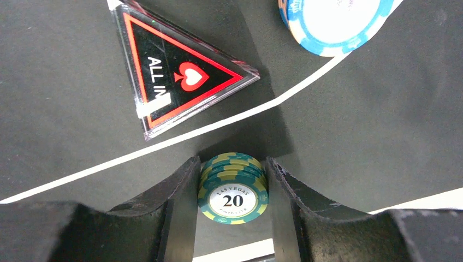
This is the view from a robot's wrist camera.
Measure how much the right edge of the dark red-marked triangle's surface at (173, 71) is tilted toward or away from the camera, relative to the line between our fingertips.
3° away from the camera.

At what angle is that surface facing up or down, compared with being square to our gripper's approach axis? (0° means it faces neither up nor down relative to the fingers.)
12° up.

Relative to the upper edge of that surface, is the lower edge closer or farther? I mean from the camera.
Farther.

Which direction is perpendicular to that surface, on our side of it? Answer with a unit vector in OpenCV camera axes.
[0.03, 0.56, -0.83]

